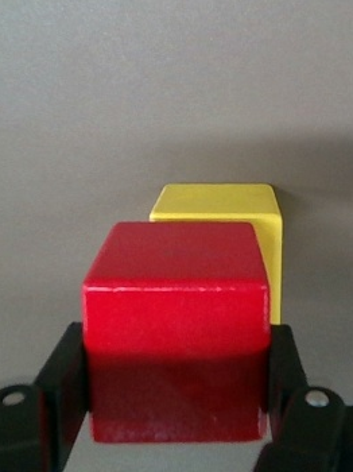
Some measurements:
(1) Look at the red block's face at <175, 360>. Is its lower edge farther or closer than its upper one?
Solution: Farther.
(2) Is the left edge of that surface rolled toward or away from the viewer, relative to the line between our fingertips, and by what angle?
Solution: Toward the viewer by 2 degrees.
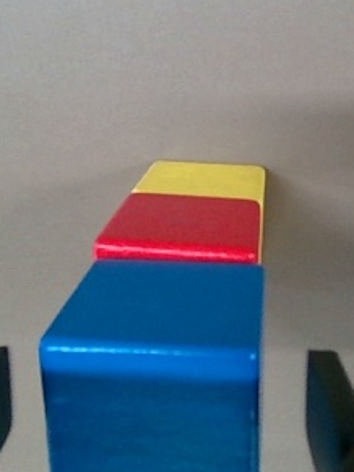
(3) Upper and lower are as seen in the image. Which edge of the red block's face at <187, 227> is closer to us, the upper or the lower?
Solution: The lower edge.
